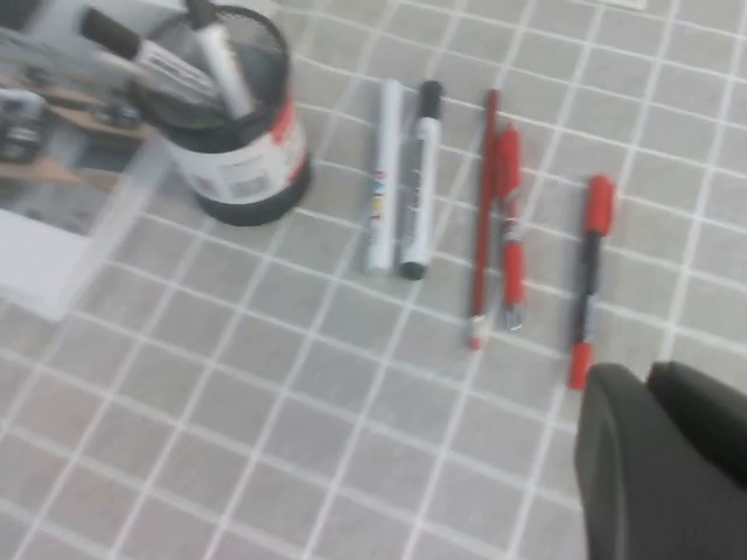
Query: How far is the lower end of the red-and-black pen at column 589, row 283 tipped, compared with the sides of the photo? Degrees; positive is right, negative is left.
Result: -7
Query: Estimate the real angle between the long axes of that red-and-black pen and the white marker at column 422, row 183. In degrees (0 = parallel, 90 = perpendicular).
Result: 7°
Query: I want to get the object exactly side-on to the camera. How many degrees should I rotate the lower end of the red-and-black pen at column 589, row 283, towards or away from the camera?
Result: turn it away from the camera by 25°
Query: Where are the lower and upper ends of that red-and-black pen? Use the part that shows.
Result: column 576, row 389 and column 603, row 176
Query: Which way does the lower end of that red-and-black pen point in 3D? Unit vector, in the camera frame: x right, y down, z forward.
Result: [-0.22, 0.90, -0.38]
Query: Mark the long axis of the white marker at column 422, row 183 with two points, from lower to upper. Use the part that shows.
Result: column 412, row 279 and column 434, row 82
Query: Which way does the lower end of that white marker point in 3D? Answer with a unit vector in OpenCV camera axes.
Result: [-0.12, 0.89, -0.43]
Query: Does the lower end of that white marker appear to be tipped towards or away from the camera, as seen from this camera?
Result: towards
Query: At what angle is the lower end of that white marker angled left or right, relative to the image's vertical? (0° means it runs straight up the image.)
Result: left by 6°
